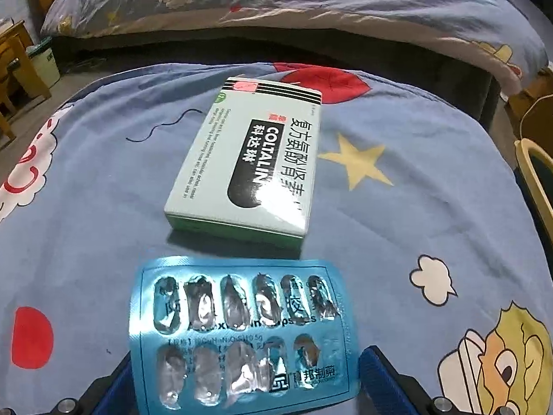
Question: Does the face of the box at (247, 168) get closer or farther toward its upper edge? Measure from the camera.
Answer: Farther.

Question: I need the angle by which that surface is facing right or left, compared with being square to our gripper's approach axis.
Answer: 1° left.

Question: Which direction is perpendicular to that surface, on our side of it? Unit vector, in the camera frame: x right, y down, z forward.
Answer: [0.06, -0.53, -0.85]

